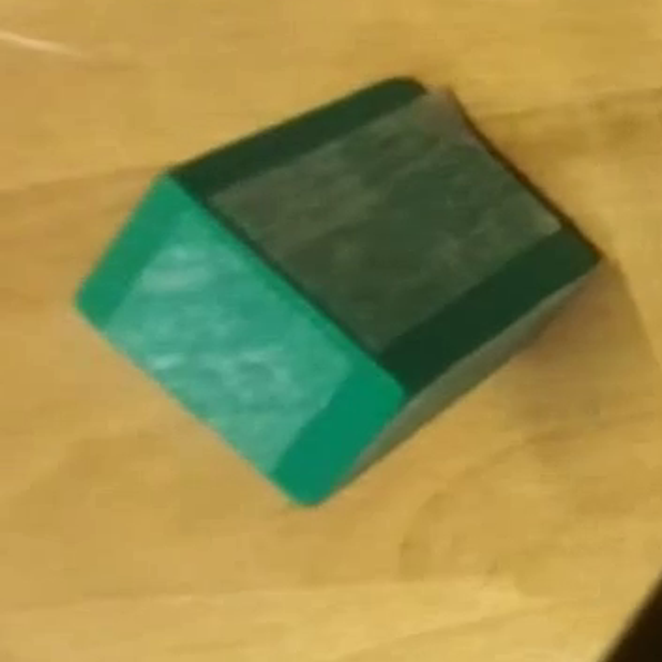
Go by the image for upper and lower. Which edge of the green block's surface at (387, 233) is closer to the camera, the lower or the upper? lower
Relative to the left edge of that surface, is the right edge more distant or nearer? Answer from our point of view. more distant
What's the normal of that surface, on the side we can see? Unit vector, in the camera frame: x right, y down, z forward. (0.38, -0.54, -0.75)
